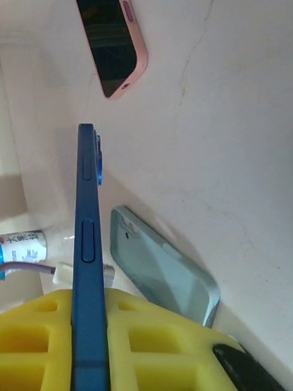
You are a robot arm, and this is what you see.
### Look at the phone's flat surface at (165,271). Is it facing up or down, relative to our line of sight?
Down.

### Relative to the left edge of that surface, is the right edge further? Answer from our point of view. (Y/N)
N

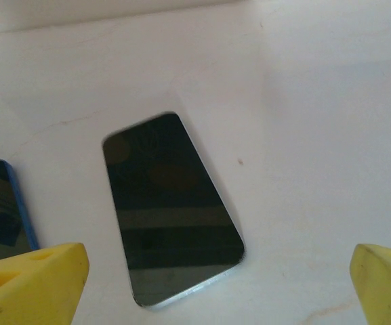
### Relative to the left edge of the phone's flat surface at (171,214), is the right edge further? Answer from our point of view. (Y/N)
N

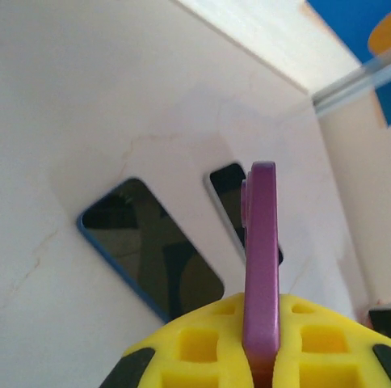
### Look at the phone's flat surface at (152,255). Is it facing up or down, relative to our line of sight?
Up.

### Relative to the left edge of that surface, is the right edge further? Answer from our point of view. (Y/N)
Y

